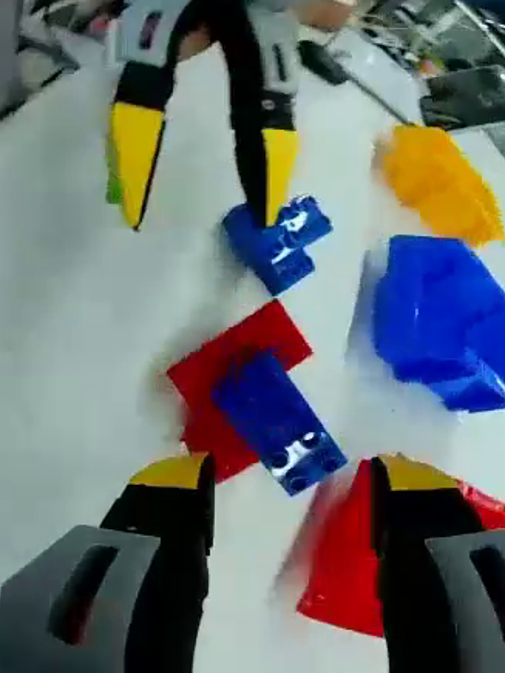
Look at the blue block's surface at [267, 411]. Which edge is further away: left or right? left
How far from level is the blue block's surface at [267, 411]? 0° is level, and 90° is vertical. 41°
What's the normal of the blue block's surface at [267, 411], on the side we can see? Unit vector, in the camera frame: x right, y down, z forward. x=-0.24, y=-0.19, z=-0.95
